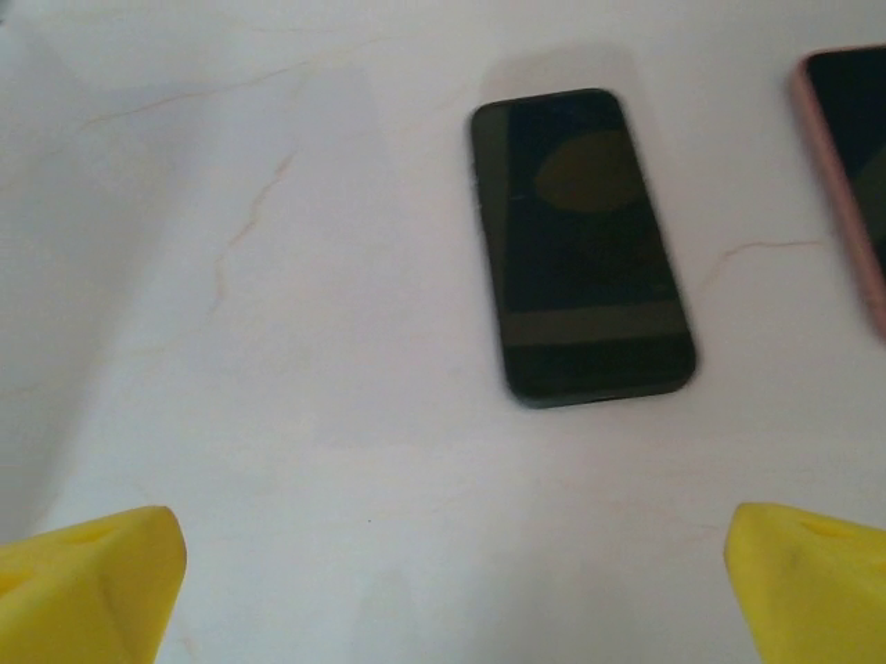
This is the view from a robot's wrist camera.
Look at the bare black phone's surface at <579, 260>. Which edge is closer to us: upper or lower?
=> lower
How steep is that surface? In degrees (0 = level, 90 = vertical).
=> 1°
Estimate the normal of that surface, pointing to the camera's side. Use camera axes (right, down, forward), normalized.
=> (-0.09, -0.40, -0.91)
